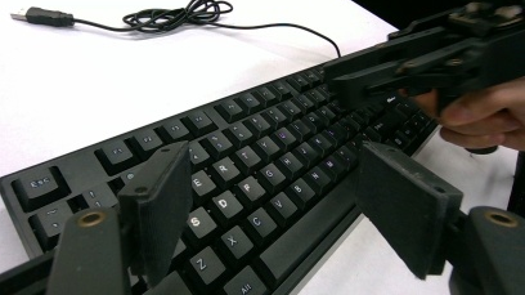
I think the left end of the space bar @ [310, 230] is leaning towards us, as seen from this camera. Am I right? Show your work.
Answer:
Ends: left [261, 277]; right [356, 184]
Axis, right to left (right, down, forward): [-0.68, 0.38, -0.63]
Result: Yep.
